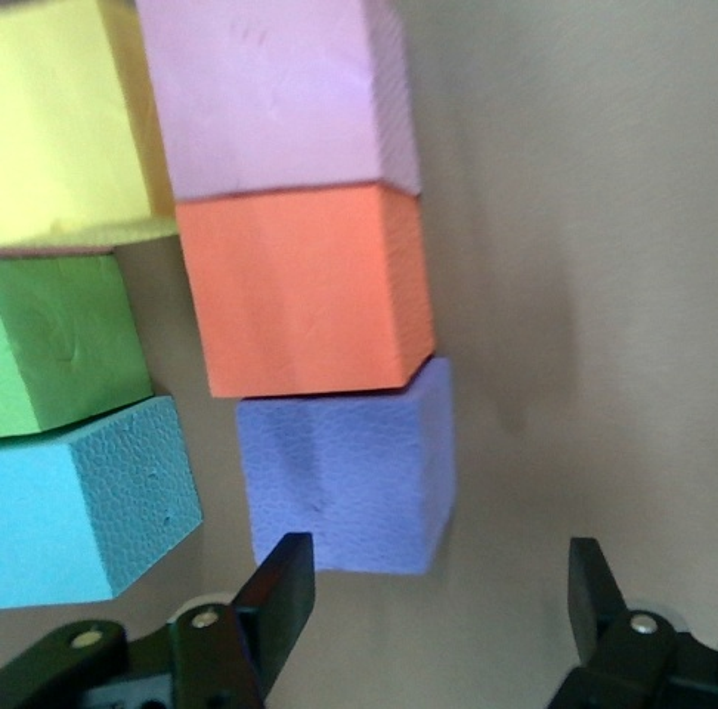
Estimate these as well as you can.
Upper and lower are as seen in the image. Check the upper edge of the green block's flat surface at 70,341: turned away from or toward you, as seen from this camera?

Away.

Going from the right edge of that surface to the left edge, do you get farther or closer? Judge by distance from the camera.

Closer.

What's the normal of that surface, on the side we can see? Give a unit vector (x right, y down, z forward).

x=0.93, y=-0.13, z=-0.33

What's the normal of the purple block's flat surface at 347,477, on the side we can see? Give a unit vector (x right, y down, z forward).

x=-0.29, y=0.17, z=-0.94

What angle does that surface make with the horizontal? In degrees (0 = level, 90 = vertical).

1 degree.

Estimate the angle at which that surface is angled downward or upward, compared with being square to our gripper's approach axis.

Down by 5 degrees.

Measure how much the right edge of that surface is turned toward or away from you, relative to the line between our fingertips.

Toward by 5 degrees.

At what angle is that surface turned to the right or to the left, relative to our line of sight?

Left by 19 degrees.

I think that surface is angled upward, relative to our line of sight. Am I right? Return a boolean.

False

